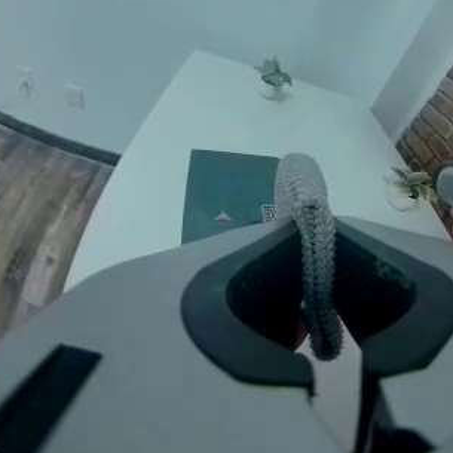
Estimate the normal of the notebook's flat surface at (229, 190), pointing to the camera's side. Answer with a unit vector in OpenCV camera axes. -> (0.12, -0.45, -0.89)
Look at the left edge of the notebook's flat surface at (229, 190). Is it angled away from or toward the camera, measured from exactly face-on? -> Toward the camera.
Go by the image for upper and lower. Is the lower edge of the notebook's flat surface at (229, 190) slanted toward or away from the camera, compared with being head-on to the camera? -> Toward the camera.
